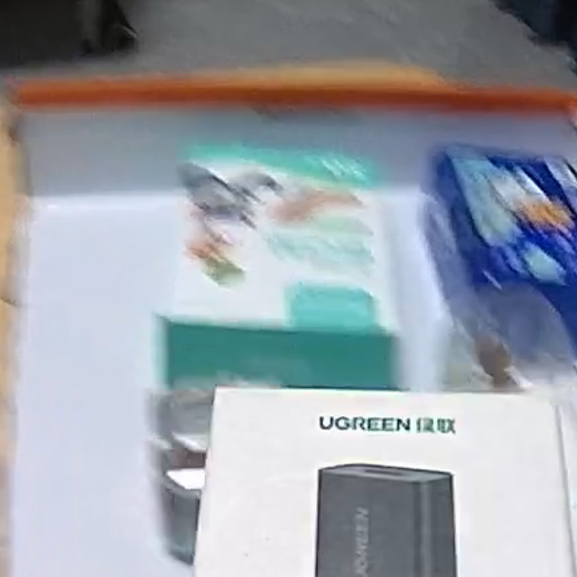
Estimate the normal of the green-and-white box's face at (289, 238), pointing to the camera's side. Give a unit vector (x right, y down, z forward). x=0.08, y=-0.79, z=-0.61
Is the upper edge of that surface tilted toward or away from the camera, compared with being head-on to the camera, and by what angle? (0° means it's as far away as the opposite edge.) Away from the camera by 55 degrees
